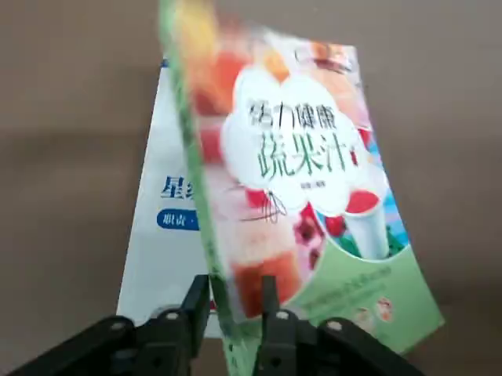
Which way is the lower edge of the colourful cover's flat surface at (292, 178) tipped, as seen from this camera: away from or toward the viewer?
toward
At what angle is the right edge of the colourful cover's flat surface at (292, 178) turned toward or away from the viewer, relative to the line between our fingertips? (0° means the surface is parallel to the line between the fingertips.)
31 degrees away
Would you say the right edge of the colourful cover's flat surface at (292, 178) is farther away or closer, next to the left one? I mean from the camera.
farther away
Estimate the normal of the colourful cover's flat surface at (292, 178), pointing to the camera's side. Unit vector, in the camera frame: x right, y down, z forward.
[0.50, -0.29, -0.81]
